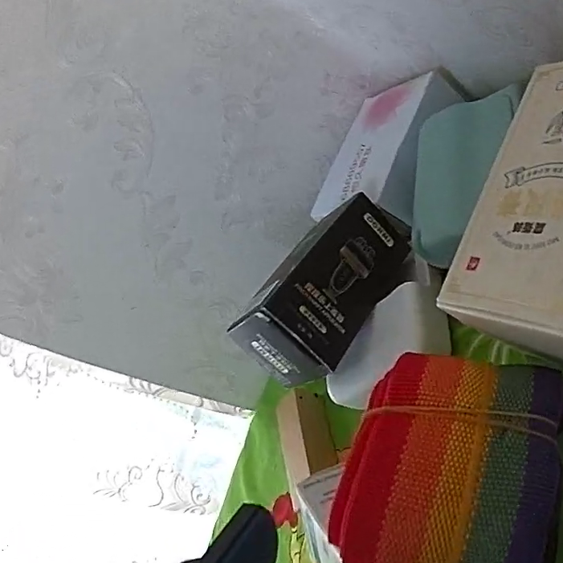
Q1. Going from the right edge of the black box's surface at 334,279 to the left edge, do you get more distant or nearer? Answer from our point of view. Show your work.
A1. Normal (right, down, forward): x=0.45, y=-0.33, z=-0.83
Result: Nearer

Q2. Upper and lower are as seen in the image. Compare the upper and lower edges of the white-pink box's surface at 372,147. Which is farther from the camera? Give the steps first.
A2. Normal (right, down, forward): x=-0.83, y=-0.38, z=-0.41
Result: Upper

